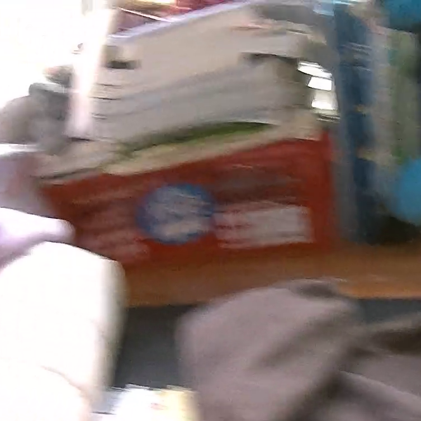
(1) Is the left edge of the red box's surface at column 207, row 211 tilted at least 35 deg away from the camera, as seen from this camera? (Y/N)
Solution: N
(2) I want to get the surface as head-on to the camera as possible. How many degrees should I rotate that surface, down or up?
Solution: turn it up by 15 deg
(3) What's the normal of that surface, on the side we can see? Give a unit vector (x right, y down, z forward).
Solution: [-0.30, 0.24, -0.92]
